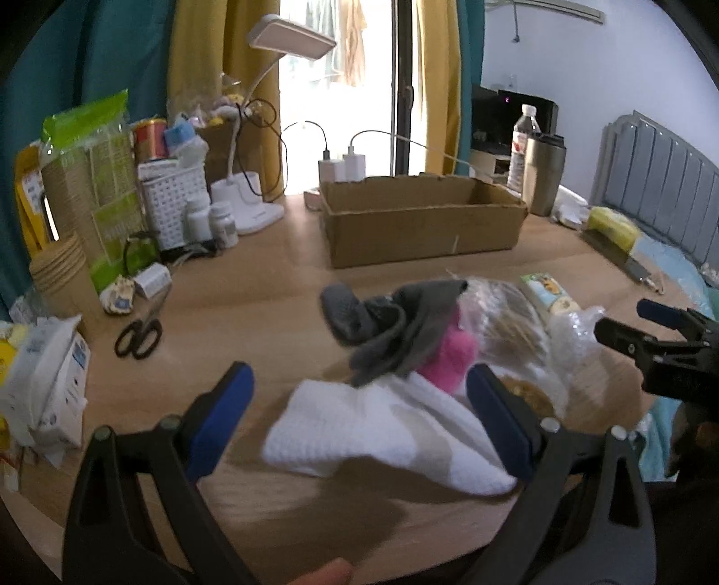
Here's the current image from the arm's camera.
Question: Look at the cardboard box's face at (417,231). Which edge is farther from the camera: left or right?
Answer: right

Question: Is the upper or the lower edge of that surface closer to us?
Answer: upper

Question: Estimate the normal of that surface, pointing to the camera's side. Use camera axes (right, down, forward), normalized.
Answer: [0.21, 0.71, -0.67]

